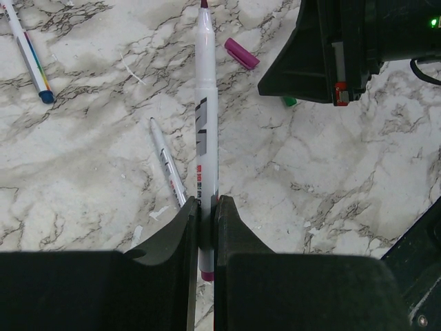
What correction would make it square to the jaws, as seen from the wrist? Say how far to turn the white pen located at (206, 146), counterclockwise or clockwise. Turn it counterclockwise by 1 degree
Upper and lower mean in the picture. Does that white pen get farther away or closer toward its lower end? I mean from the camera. Farther away
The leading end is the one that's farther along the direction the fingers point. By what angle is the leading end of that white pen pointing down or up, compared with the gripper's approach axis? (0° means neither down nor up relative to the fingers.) Up by 55 degrees
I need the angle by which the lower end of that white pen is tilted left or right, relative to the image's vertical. 0 degrees
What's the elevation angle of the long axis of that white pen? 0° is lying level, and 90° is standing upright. 27 degrees
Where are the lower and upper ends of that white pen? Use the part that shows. (207, 281) and (206, 0)
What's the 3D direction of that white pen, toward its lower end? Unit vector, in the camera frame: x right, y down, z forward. x=-0.01, y=0.97, z=0.25
